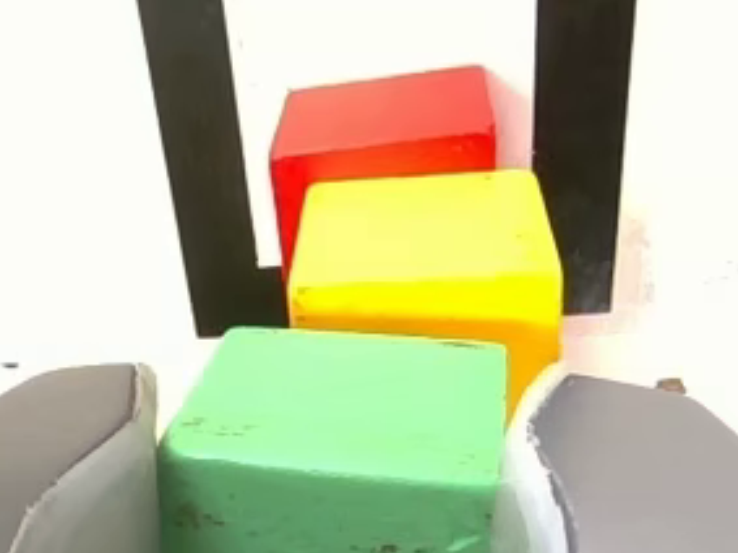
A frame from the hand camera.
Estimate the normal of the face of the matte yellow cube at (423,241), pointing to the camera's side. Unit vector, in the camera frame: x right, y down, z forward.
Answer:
x=-0.08, y=-0.89, z=-0.45
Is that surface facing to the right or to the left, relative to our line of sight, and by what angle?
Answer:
To the left by 7°
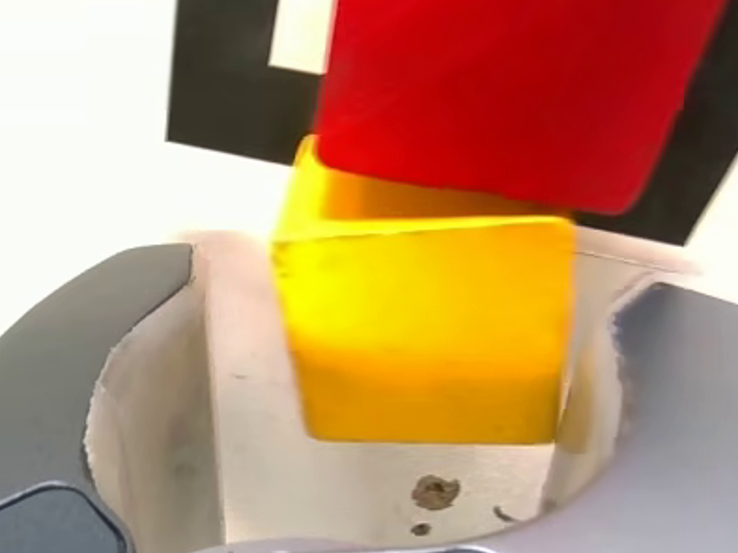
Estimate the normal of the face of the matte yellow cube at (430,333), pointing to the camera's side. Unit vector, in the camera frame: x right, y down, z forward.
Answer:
x=-0.06, y=0.48, z=-0.87
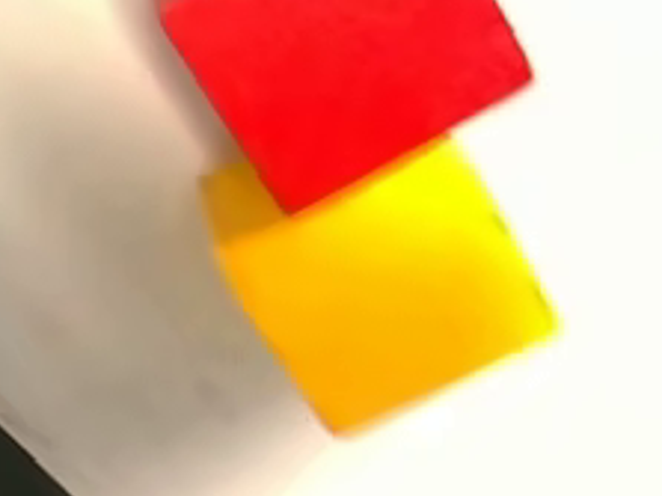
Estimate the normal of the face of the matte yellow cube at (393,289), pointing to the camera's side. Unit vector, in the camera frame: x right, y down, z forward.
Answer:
x=0.18, y=0.39, z=-0.90
